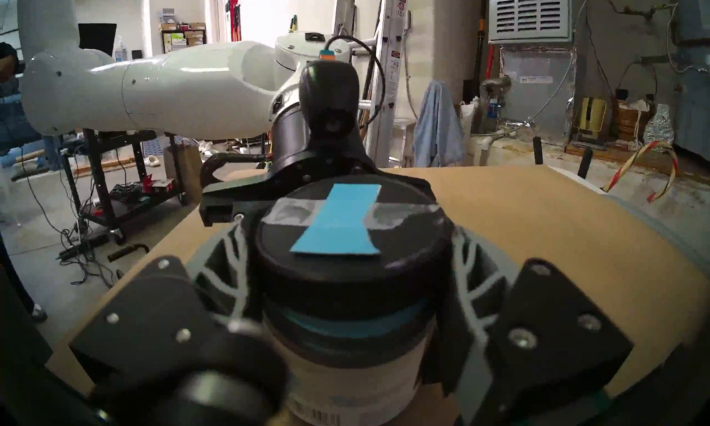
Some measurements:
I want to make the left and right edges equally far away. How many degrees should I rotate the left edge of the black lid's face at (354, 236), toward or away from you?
turn it toward me by 2°
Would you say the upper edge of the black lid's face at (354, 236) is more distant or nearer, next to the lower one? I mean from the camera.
more distant
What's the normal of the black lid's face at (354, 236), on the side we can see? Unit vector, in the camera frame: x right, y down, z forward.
x=-0.03, y=-0.83, z=-0.56
